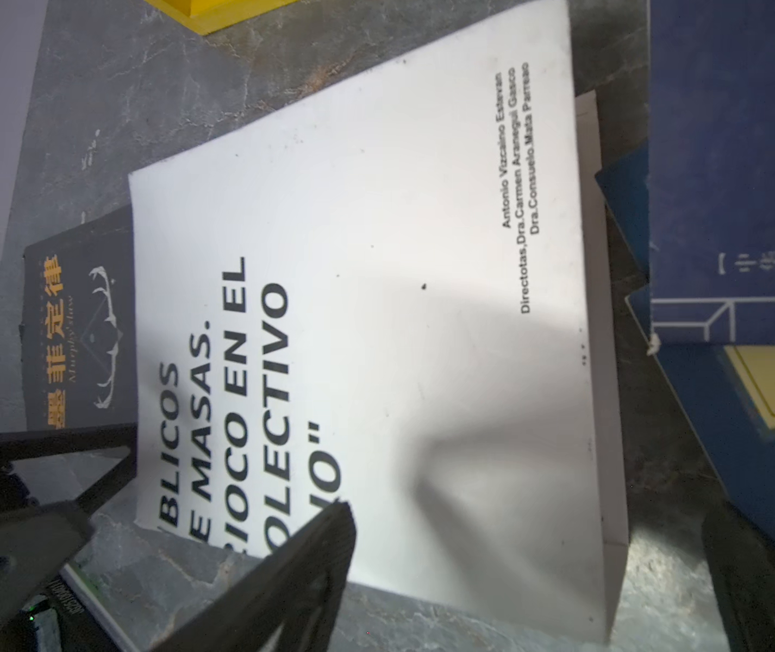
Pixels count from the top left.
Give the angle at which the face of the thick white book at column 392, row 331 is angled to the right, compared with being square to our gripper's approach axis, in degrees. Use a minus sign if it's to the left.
-26
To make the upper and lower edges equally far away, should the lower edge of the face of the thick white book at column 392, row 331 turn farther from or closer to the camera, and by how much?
0°.
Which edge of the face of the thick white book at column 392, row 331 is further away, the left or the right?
Left.
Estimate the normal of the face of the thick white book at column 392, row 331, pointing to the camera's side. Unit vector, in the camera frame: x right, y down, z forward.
x=-0.69, y=0.00, z=-0.72
